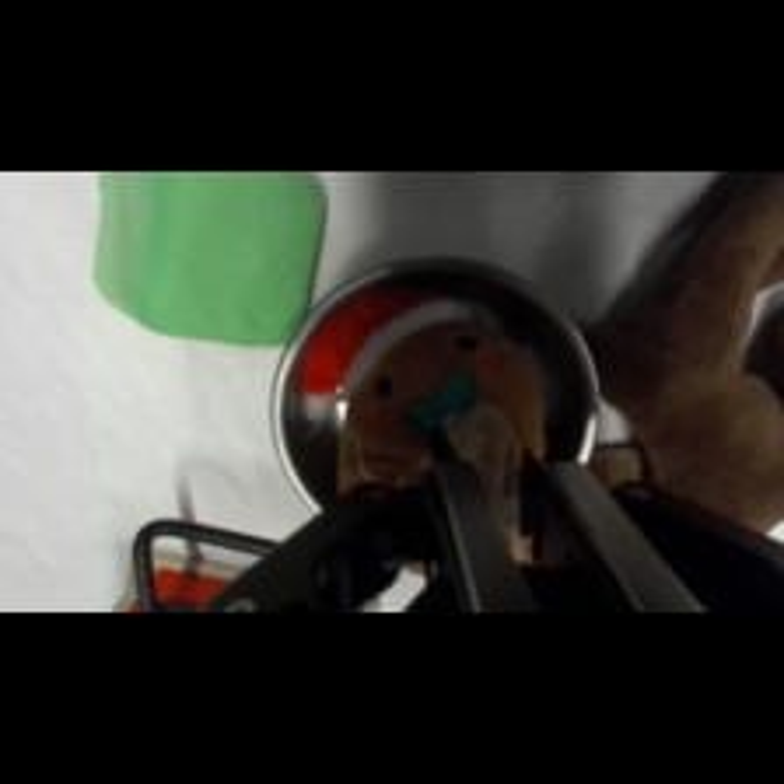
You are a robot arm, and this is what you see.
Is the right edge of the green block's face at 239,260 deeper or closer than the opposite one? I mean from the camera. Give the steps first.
Normal (right, down, forward): [0.52, 0.47, -0.71]
Result: deeper
